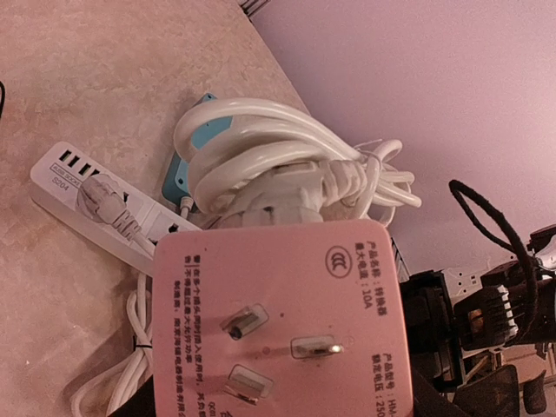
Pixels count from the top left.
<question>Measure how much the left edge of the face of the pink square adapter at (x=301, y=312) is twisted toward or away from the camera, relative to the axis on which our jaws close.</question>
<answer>0 deg</answer>
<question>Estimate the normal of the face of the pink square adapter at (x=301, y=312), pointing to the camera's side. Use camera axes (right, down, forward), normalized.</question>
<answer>[-0.01, -0.39, -0.92]</answer>
